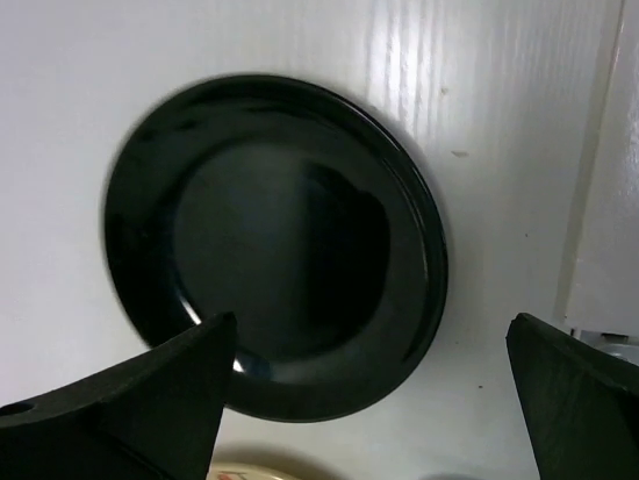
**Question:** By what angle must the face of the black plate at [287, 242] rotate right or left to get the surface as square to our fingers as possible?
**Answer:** Turn it right by 13°

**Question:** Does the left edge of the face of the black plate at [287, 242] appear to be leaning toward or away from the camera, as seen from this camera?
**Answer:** Away from the camera

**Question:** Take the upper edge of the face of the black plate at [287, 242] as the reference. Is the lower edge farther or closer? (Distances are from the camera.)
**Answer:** Farther

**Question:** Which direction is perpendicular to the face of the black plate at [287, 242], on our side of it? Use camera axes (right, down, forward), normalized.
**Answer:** x=-0.31, y=0.29, z=-0.91

